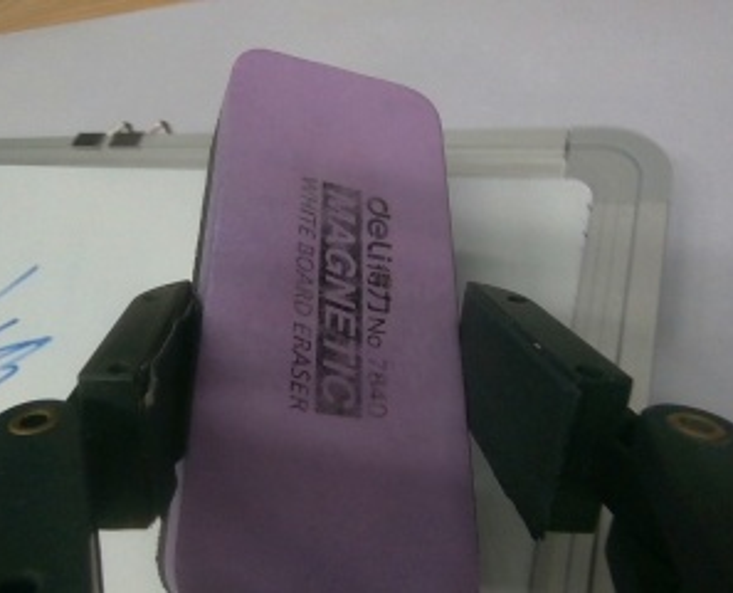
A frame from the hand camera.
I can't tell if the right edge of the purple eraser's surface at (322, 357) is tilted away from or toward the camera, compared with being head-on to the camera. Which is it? away
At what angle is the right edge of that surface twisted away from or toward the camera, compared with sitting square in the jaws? away by 10°
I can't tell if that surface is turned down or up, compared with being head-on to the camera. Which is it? up
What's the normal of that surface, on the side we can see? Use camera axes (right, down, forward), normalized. [0.33, -0.39, -0.86]
